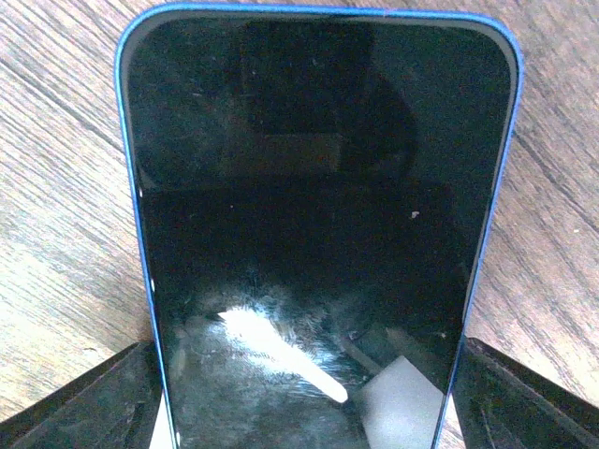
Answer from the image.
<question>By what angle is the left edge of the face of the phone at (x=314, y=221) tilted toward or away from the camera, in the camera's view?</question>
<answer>5° toward the camera</answer>
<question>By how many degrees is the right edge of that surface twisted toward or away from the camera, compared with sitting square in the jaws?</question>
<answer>3° away from the camera</answer>
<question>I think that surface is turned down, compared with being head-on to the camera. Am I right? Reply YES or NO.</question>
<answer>YES</answer>
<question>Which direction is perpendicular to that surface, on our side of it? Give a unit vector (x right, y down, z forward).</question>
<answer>x=0.05, y=0.35, z=-0.94</answer>
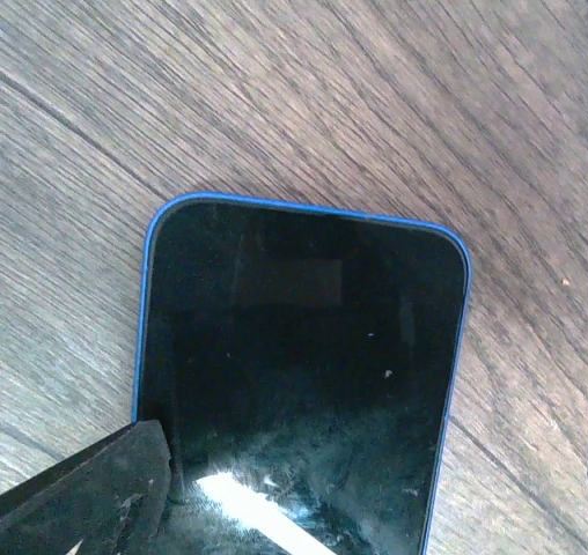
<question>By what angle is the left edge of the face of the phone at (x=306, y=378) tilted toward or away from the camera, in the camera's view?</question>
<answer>3° toward the camera</answer>
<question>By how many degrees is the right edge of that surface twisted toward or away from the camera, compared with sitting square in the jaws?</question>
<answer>11° away from the camera</answer>
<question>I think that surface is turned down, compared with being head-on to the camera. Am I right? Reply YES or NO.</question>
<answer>YES</answer>
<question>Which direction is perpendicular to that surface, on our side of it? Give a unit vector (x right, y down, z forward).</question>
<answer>x=0.02, y=0.16, z=-0.99</answer>
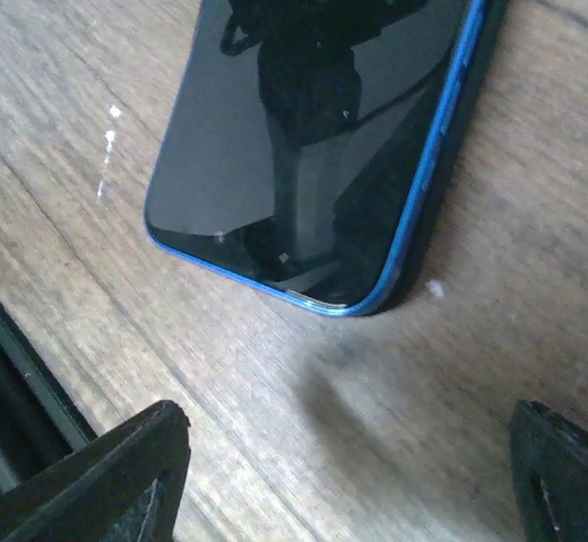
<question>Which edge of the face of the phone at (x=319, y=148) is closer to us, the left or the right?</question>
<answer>the right edge</answer>
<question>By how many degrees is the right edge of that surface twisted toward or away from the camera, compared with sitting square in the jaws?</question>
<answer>22° toward the camera</answer>
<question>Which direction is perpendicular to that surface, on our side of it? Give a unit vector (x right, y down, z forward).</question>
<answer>x=-0.49, y=-0.05, z=-0.87</answer>
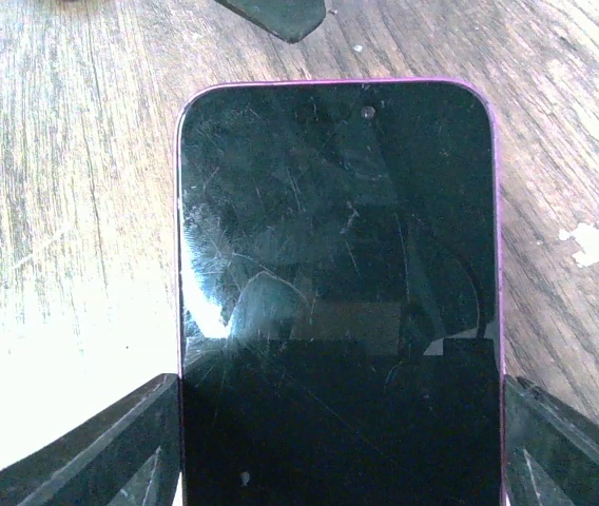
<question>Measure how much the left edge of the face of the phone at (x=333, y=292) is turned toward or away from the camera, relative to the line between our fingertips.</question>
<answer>1° away from the camera</answer>
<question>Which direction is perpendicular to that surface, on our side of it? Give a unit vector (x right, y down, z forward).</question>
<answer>x=-0.11, y=0.00, z=-0.99</answer>
